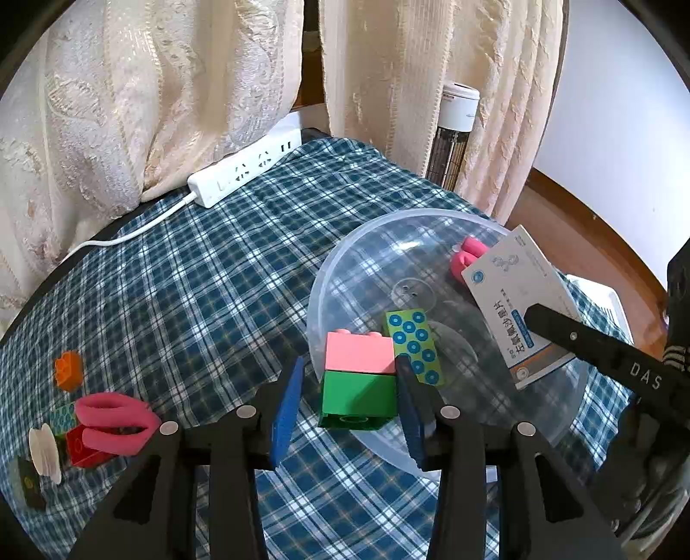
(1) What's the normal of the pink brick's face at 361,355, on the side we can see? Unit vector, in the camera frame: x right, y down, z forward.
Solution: x=0.11, y=-0.64, z=-0.76
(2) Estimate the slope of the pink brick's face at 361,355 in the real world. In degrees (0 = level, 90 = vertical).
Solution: 7°.
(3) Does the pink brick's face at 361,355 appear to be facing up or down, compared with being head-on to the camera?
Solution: Up.
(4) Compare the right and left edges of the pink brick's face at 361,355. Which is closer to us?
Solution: Left.
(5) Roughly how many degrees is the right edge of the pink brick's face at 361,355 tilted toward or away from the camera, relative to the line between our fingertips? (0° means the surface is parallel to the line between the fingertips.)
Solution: 5° away.
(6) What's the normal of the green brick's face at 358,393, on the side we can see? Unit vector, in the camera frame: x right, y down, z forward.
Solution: x=0.10, y=-0.61, z=-0.78
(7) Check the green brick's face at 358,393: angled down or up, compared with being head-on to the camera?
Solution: Up.
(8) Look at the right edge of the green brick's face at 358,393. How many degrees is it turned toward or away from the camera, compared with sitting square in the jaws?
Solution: 5° away.
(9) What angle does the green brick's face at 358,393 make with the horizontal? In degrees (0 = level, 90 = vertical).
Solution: 6°.
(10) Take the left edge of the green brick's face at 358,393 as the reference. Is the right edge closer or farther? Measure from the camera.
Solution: Farther.
